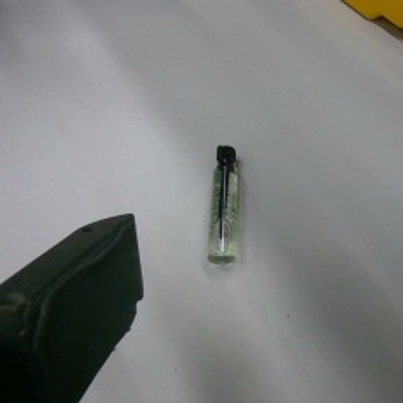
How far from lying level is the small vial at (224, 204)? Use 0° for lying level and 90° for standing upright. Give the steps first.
Ends: upper (227, 145); lower (223, 263)
Axis, lower to upper (right, down, forward): [0.06, -0.86, 0.51]
Up: [-0.14, -0.56, -0.82]
Result: 3°.
